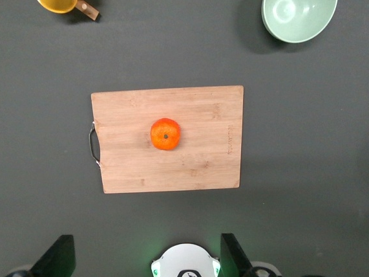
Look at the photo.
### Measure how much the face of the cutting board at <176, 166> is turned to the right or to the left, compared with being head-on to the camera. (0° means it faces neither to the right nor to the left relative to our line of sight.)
3° to the right

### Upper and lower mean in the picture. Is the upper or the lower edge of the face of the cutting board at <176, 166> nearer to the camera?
the upper edge

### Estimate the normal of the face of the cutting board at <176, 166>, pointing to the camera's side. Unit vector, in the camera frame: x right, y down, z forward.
[0.08, 0.23, -0.97]

